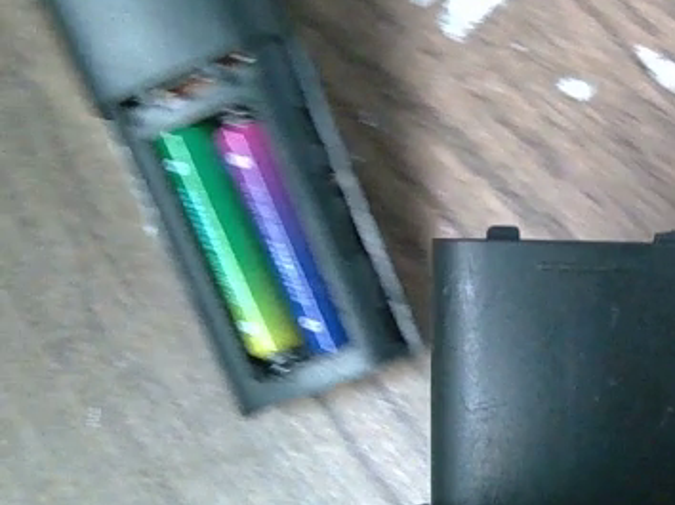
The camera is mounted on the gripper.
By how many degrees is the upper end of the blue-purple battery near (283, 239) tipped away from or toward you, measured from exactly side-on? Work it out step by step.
Ends: upper (233, 117); lower (331, 353)
Axis, lower to upper (right, down, forward): x=-0.36, y=-0.93, z=0.01
Result: away from me by 3 deg

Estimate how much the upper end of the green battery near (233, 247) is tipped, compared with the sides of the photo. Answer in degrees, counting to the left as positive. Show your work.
Ends: upper (180, 128); lower (282, 358)
Result: 24

